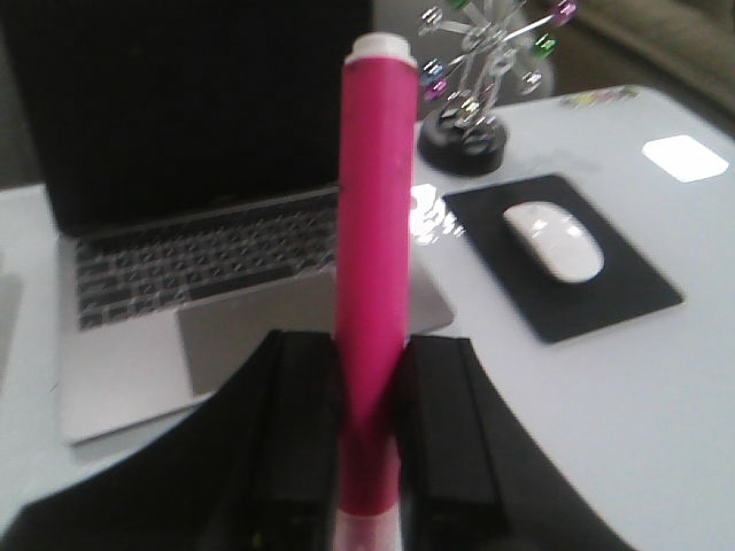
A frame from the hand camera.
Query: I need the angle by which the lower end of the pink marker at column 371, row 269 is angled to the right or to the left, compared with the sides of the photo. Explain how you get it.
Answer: Ends: lower column 364, row 515; upper column 377, row 32
Result: to the left by 2 deg
